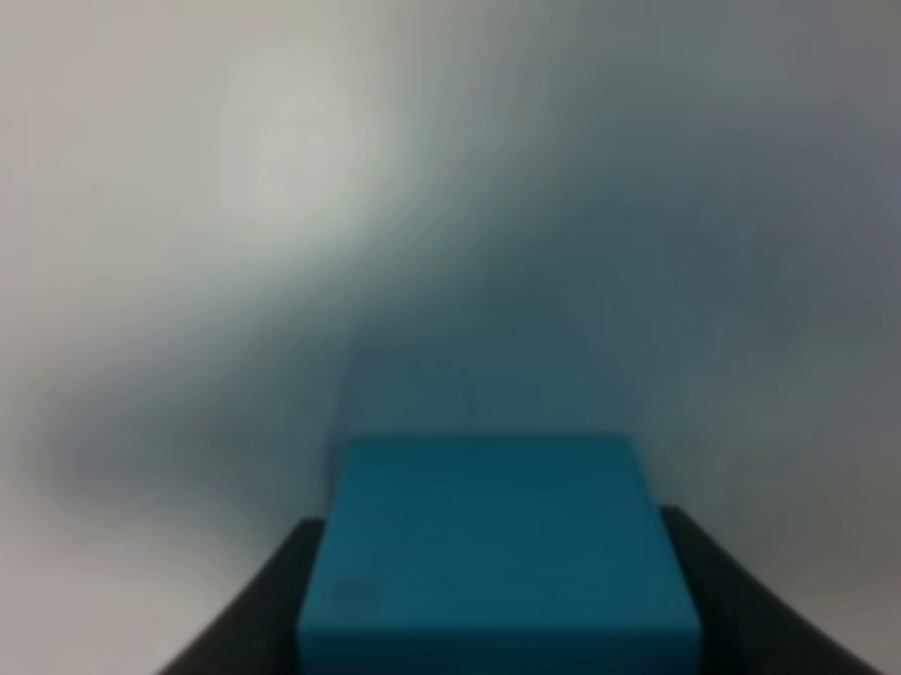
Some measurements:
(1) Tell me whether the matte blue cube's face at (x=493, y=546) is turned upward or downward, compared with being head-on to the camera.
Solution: Upward
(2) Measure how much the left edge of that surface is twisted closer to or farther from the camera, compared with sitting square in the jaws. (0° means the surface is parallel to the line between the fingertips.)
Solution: 0°
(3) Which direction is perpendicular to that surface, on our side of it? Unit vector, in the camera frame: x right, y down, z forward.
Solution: (-0.01, -0.90, -0.45)
